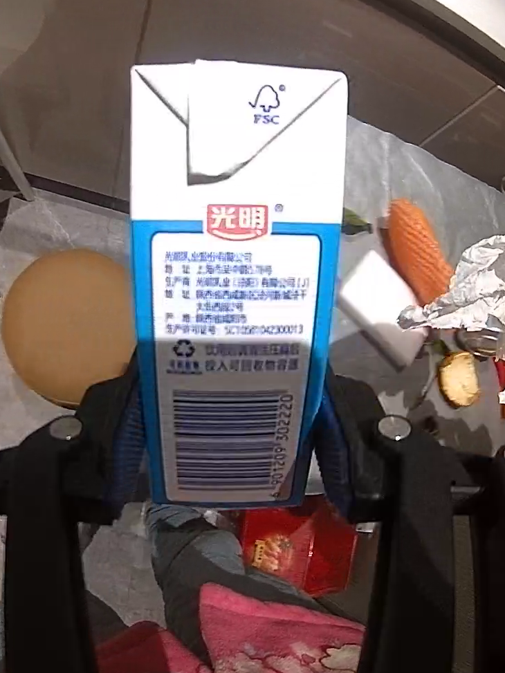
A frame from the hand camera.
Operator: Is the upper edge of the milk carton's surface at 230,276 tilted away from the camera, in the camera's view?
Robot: no
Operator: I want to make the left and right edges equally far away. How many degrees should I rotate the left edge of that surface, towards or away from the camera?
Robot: turn it away from the camera by 4 degrees
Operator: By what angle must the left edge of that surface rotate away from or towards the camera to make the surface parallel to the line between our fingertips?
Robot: turn it away from the camera by 3 degrees
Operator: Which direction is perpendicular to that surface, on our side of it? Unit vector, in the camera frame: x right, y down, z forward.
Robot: x=0.12, y=0.43, z=-0.89
